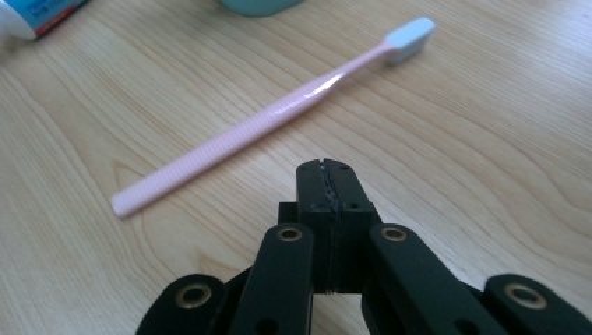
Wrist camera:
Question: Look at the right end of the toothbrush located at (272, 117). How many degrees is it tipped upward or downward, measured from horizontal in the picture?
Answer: 30 degrees up.

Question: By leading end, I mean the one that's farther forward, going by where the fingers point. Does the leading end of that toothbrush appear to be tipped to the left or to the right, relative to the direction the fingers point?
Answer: Right.

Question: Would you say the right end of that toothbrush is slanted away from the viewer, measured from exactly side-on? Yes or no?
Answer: Yes.

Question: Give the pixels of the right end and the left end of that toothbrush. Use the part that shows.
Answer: (434, 22) and (113, 211)

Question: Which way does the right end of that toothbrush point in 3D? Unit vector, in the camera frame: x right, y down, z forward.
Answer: x=0.84, y=-0.52, z=0.13

